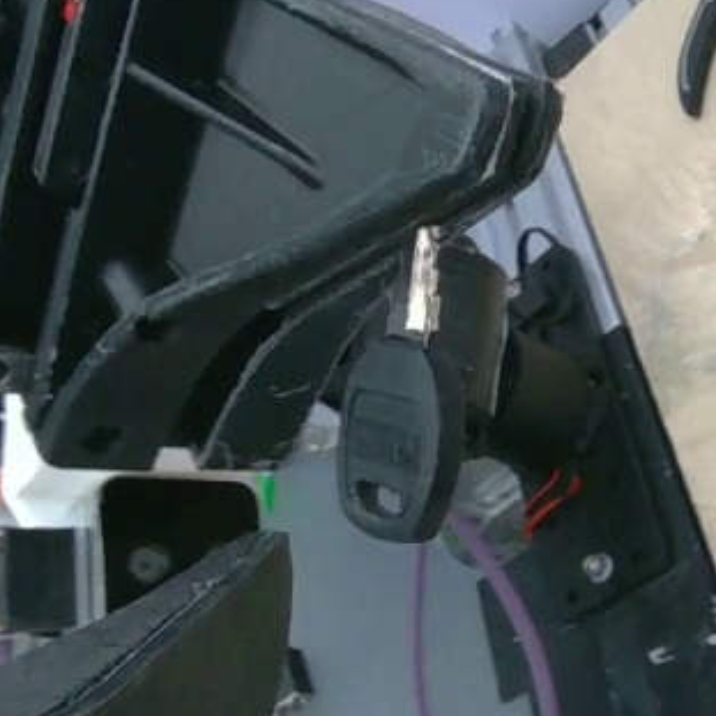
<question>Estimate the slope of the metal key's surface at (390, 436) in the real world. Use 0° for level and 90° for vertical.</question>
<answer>17 degrees</answer>
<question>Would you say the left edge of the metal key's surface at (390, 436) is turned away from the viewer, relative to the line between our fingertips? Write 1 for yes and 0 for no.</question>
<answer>1</answer>
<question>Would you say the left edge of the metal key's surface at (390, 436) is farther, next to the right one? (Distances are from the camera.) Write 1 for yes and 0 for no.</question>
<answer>1</answer>
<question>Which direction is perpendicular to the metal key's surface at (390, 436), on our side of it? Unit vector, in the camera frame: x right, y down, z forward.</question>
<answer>x=-0.79, y=-0.04, z=-0.62</answer>
